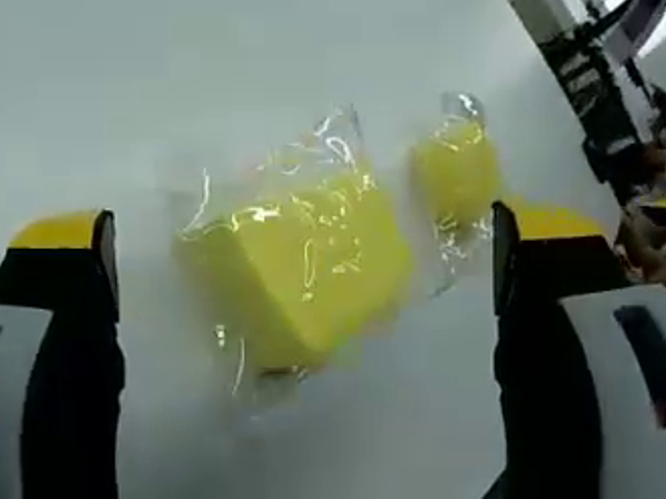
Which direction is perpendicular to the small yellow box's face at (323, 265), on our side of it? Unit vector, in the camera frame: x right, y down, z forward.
(0.63, -0.25, -0.73)

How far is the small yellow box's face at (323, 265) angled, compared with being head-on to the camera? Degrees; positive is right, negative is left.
39

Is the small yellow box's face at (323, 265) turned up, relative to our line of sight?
Yes.

